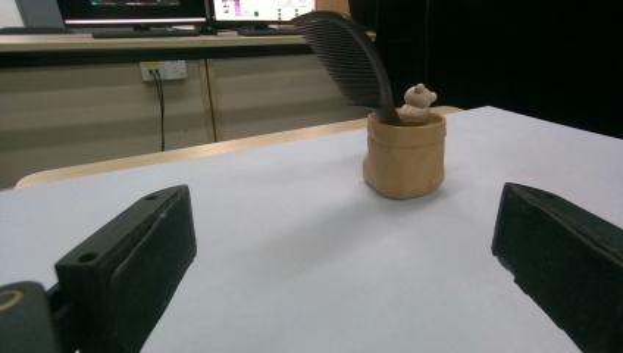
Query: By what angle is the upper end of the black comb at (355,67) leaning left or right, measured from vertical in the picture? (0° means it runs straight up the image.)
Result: 36 deg left.
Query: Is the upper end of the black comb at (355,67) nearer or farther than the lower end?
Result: Nearer.
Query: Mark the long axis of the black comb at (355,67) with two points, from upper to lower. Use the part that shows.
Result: (308,4) and (397,126)
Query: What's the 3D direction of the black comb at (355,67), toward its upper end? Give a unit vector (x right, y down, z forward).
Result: x=-0.59, y=-0.46, z=-0.67
